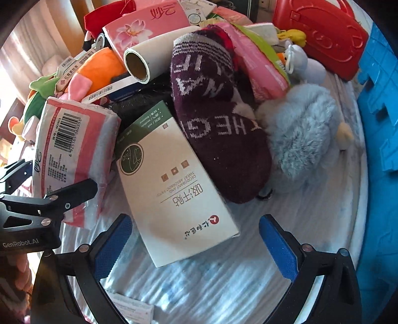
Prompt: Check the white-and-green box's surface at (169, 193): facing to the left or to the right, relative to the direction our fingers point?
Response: left

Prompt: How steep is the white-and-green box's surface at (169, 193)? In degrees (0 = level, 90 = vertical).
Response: 15 degrees

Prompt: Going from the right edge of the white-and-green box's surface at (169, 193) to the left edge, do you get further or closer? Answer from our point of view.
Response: further

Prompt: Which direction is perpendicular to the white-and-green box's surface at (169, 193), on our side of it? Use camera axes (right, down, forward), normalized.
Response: (-0.28, -0.25, -0.93)

